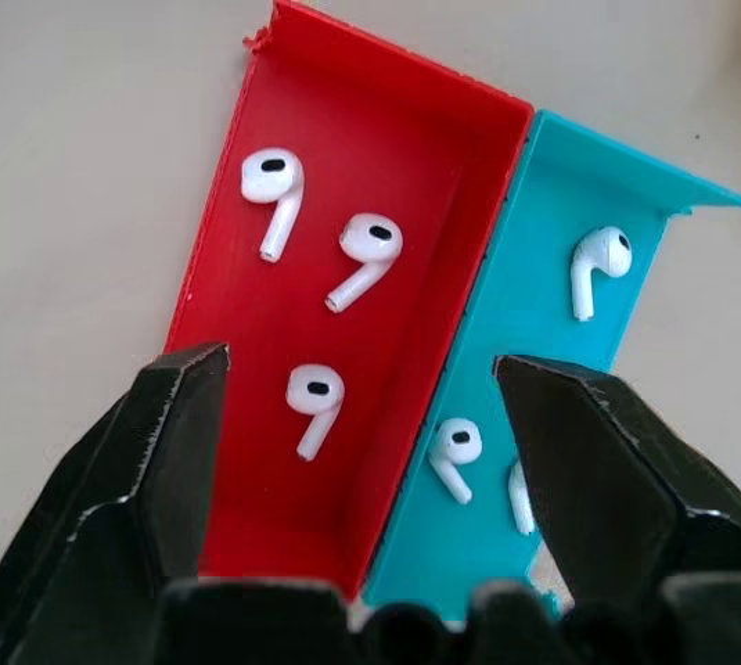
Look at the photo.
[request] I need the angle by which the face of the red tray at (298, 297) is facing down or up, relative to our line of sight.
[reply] Down by 6 degrees
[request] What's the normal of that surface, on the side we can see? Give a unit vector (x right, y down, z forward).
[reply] x=0.23, y=0.17, z=-0.96
